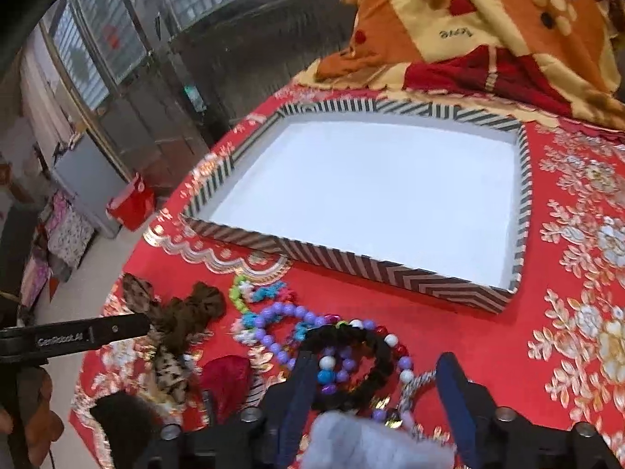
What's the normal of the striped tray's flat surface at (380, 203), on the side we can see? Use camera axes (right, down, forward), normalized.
x=-0.32, y=-0.61, z=-0.73
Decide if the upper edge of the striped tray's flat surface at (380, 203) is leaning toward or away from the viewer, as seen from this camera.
away
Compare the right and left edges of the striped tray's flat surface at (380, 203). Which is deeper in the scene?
left
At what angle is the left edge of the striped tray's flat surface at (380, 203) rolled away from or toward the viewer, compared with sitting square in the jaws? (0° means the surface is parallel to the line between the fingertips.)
9° away
